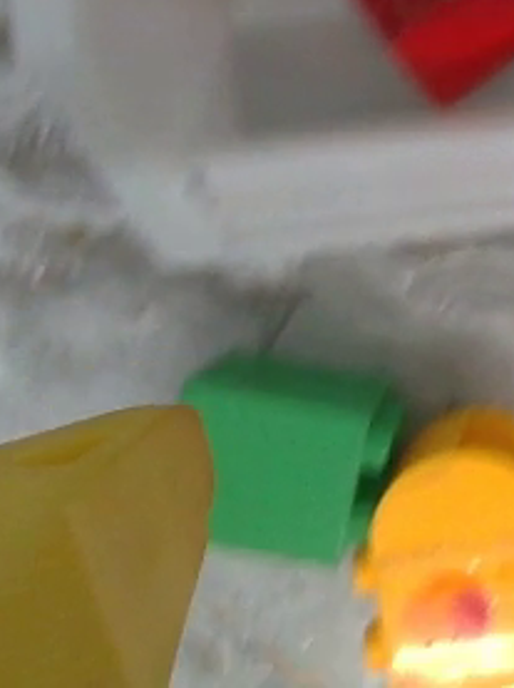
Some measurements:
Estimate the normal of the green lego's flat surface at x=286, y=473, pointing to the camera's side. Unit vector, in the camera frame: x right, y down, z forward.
x=-0.29, y=0.22, z=-0.93
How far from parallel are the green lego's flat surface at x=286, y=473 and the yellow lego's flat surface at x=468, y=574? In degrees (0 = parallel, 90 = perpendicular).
1°
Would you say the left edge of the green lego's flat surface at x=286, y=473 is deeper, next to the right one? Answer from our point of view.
yes
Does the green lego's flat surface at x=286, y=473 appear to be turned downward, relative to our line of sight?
yes
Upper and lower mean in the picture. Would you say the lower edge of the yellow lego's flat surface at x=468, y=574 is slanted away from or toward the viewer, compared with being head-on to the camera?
away
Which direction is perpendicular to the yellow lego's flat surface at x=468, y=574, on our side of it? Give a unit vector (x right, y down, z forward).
x=-0.28, y=0.20, z=-0.94
